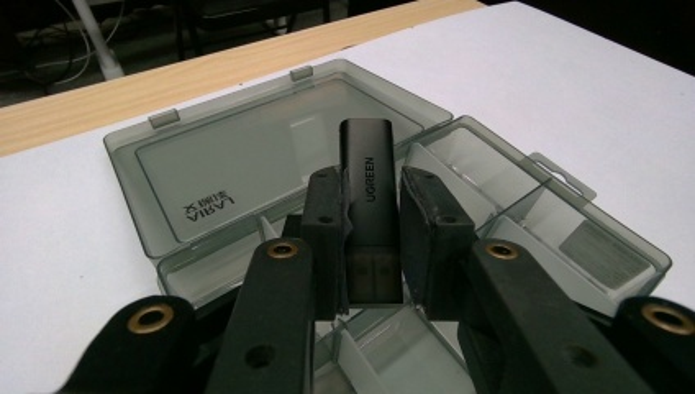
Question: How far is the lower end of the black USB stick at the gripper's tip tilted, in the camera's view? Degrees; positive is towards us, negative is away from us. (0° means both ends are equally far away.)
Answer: 17

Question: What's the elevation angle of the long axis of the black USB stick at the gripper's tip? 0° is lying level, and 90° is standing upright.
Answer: 21 degrees.

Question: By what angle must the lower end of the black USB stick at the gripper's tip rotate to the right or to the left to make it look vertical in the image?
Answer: Turn it to the left by 2 degrees.

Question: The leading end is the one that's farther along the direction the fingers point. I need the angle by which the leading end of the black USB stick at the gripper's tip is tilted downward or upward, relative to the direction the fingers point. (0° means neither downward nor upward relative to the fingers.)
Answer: Upward by 54 degrees.

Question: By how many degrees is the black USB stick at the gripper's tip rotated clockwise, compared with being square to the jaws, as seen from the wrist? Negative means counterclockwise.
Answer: -1

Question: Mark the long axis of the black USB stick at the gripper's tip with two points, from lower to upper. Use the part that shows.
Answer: (375, 304) and (368, 119)

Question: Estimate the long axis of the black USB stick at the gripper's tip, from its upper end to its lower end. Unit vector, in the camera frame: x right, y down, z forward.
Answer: x=0.01, y=0.95, z=-0.31

